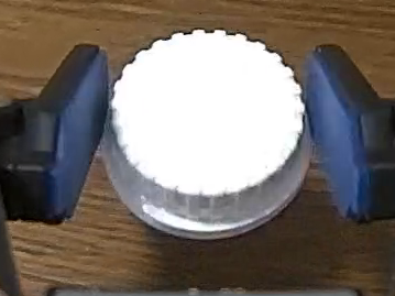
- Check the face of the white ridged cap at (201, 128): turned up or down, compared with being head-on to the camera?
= up
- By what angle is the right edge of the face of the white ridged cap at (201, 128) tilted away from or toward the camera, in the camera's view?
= 0°
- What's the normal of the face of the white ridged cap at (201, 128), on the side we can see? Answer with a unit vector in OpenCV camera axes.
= (0.00, -0.39, -0.92)
